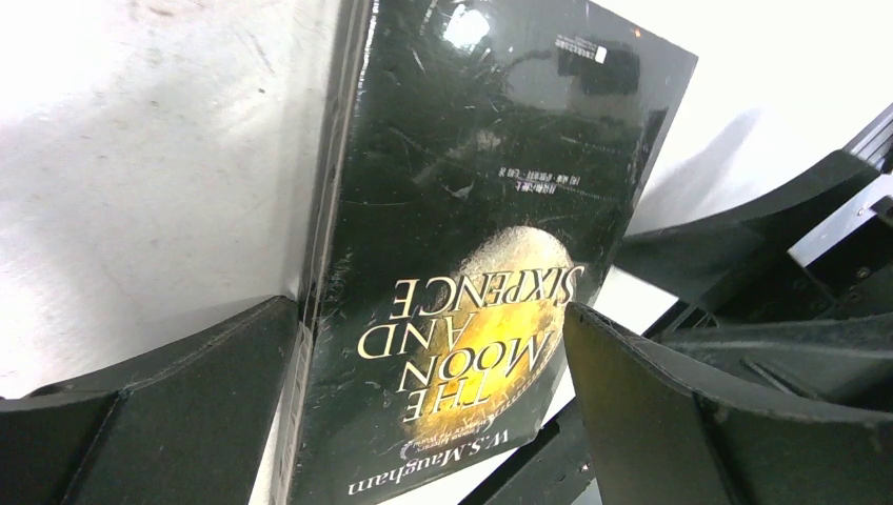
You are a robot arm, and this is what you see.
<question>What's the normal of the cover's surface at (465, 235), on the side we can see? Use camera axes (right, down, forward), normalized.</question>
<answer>(0.54, 0.41, -0.74)</answer>
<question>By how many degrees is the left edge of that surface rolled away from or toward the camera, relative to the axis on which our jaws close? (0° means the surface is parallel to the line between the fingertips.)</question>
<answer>toward the camera by 33°</answer>
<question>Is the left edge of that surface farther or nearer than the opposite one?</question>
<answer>nearer</answer>
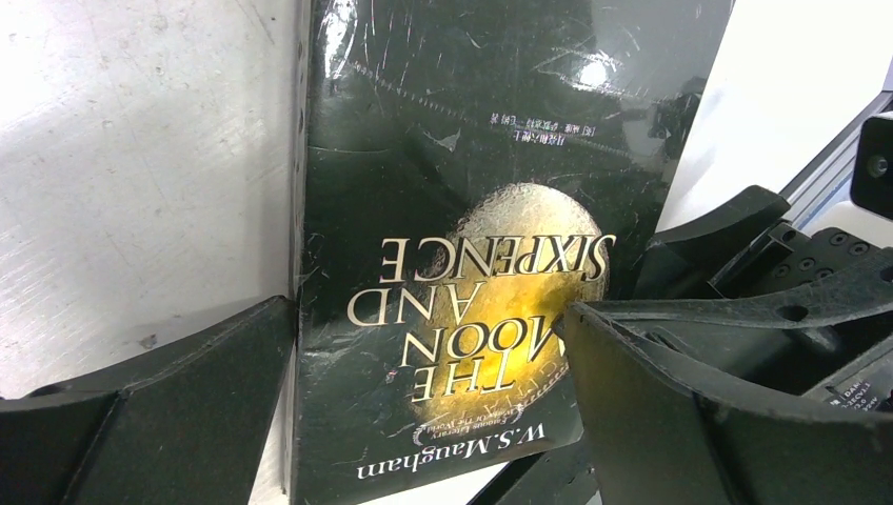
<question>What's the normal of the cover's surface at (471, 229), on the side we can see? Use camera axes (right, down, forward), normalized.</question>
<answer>(0.43, 0.38, -0.82)</answer>
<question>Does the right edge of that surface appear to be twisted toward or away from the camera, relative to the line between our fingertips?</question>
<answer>away from the camera</answer>
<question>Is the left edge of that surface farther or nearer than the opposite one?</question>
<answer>nearer</answer>
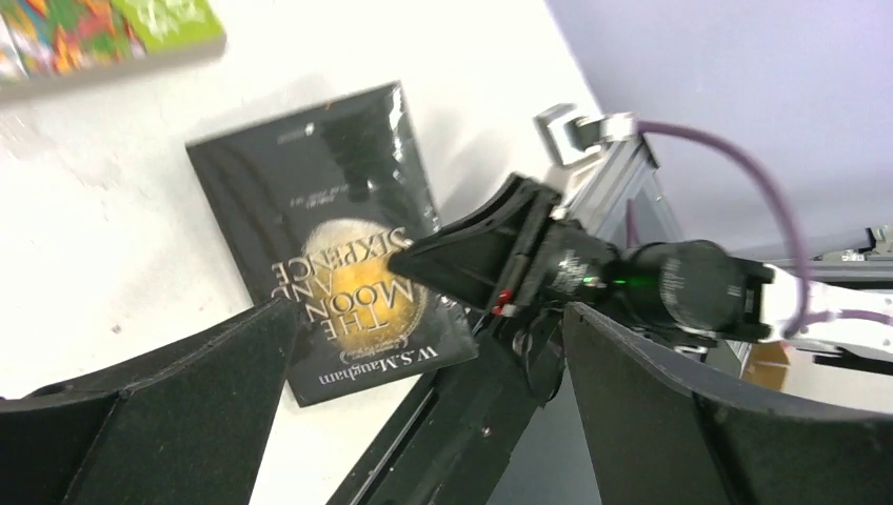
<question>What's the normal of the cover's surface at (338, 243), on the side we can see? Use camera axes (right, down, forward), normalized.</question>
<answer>(0.16, 0.22, -0.96)</answer>
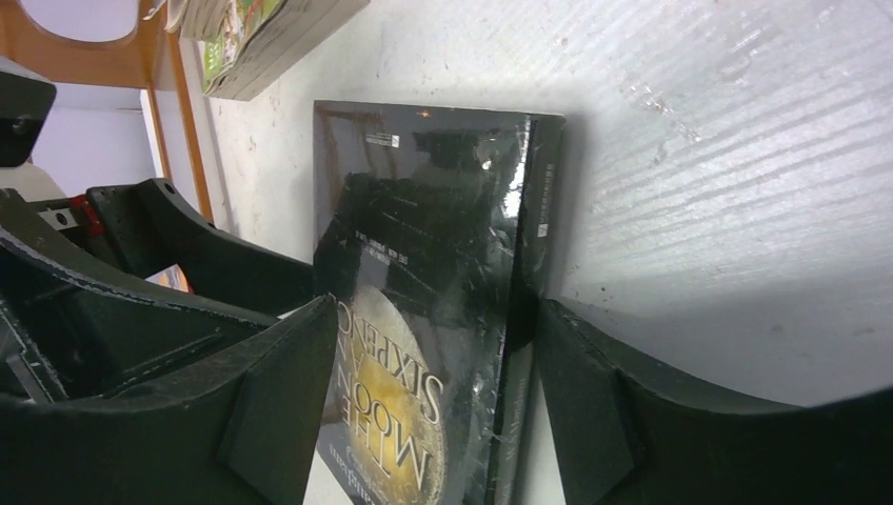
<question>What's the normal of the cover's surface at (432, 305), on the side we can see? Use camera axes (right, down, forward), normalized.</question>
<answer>(-0.77, 0.10, -0.63)</answer>
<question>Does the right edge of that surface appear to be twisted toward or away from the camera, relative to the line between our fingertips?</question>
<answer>toward the camera</answer>
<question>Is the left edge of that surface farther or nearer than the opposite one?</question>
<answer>farther</answer>
